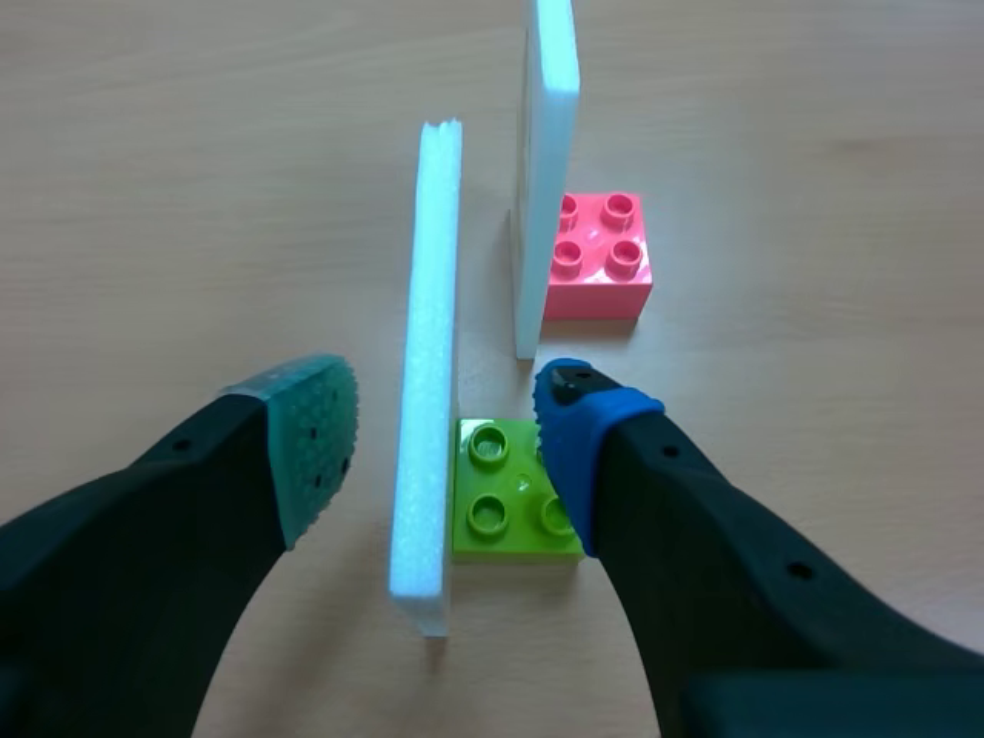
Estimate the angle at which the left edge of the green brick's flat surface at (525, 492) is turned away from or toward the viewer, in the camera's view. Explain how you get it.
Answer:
Normal (right, down, forward): [0.04, -0.34, -0.94]
Result: toward by 5 deg
